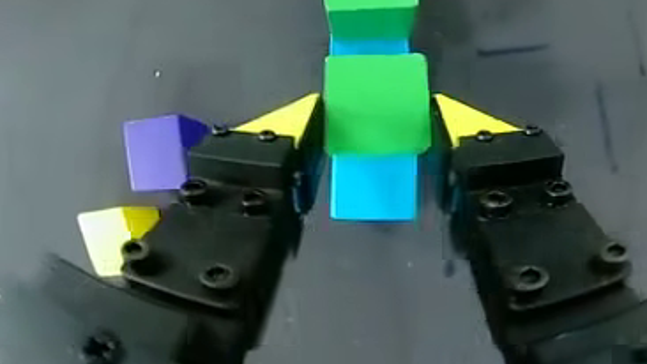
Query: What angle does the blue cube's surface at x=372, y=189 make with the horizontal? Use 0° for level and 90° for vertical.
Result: 1°
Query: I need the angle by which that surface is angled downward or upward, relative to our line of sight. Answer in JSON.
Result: {"direction": "down", "degrees": 4}
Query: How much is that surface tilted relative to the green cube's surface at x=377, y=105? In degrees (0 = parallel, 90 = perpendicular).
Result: 2°
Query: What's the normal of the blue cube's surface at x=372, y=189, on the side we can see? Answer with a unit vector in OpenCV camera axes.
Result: (-0.15, 0.06, -0.99)
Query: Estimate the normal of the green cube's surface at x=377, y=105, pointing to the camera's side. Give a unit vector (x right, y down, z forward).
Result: (-0.13, 0.02, -0.99)
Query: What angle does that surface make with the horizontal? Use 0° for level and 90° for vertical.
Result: 2°
